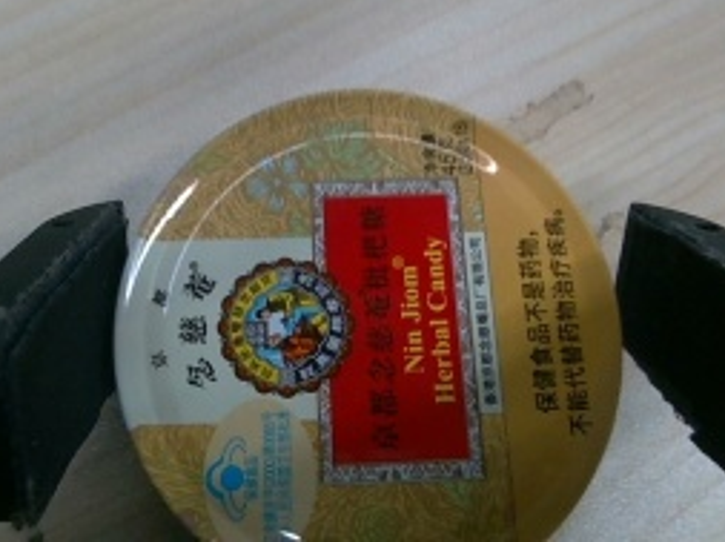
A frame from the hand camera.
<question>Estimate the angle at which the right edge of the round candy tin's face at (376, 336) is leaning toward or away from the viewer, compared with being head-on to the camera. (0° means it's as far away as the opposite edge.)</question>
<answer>Away by 5°</answer>
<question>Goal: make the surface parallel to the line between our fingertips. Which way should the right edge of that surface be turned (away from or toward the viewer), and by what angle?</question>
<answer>Turn it away from the viewer by 1°</answer>
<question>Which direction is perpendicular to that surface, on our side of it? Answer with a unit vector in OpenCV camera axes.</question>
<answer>[0.06, -0.13, -0.99]</answer>
